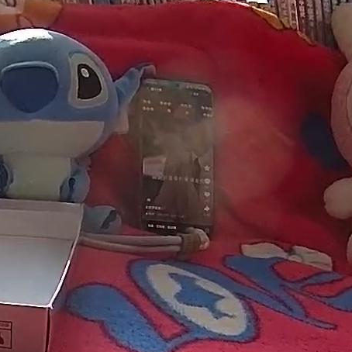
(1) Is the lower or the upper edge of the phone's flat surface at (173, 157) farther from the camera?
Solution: The upper edge.
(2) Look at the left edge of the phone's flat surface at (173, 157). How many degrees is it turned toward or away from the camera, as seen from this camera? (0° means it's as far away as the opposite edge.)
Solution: 12 degrees toward the camera.
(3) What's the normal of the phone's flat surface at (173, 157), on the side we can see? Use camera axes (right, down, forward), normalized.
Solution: x=0.20, y=-0.21, z=-0.96
